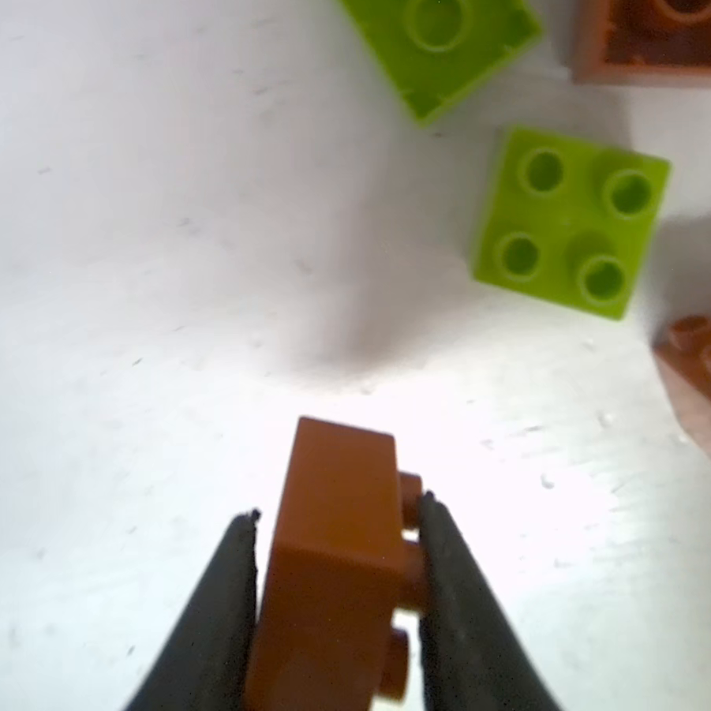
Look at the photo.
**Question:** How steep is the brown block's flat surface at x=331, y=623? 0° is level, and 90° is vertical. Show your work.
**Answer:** Normal (right, down, forward): [-0.04, 0.28, -0.96]
Up: [-0.14, 0.34, -0.93]
Result: 7°

